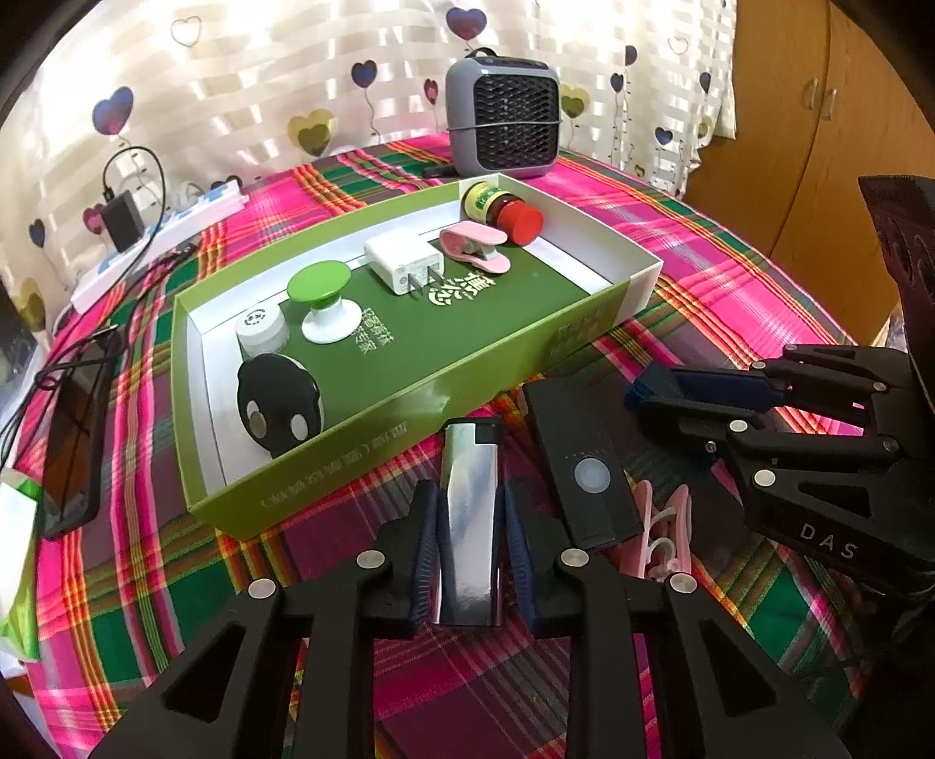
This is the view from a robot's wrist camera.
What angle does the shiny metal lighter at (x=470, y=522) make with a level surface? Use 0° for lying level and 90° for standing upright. 1°.
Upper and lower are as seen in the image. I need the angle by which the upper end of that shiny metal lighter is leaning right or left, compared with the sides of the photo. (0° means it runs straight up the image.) 1° right.
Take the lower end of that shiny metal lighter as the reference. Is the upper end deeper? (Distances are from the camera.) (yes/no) Yes.
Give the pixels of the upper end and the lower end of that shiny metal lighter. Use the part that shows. (x=472, y=417) and (x=468, y=626)
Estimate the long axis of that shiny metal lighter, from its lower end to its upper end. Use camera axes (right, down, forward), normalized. [0.02, -0.76, 0.64]
